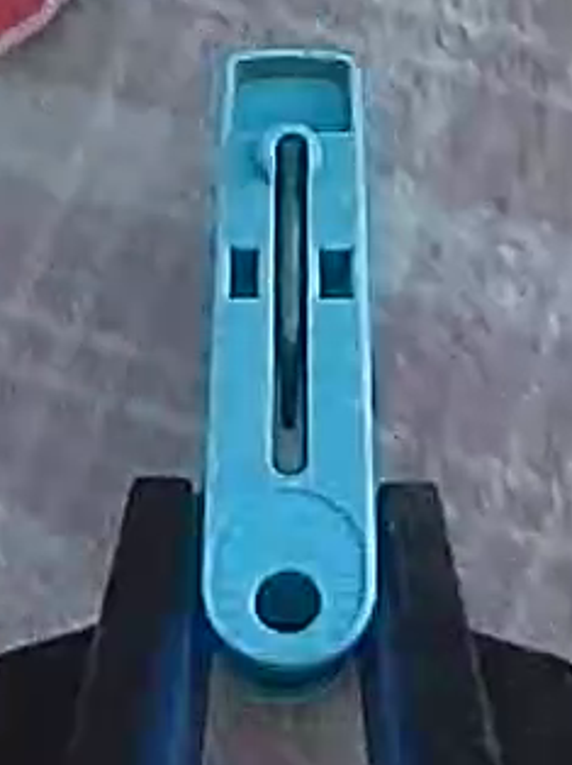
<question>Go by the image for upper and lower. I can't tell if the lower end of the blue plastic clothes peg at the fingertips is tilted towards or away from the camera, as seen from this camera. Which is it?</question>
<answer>towards the camera</answer>
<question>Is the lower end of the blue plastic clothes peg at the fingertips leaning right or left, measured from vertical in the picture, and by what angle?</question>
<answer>1 degree left</answer>
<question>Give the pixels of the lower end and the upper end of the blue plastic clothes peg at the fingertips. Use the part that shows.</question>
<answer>(287, 685) and (295, 47)</answer>
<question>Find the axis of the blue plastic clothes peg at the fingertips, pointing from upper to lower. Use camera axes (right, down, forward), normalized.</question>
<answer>(-0.01, 0.91, -0.42)</answer>
